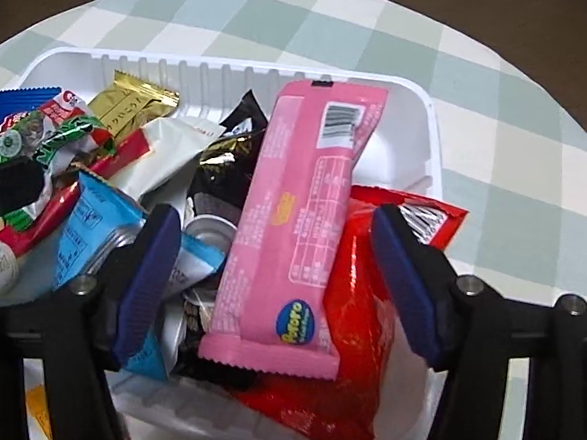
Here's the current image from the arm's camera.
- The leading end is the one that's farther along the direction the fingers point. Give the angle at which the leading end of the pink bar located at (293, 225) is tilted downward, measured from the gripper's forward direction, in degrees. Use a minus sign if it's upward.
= -45
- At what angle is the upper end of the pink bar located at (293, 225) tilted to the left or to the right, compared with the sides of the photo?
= 14° right
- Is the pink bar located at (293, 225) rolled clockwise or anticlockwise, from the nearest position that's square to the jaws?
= Clockwise
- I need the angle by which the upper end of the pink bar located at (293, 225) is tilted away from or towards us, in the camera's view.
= 17° away
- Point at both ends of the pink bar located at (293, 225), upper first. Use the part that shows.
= (327, 72) and (254, 374)
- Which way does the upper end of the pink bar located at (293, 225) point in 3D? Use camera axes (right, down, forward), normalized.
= x=0.22, y=-0.94, z=0.26
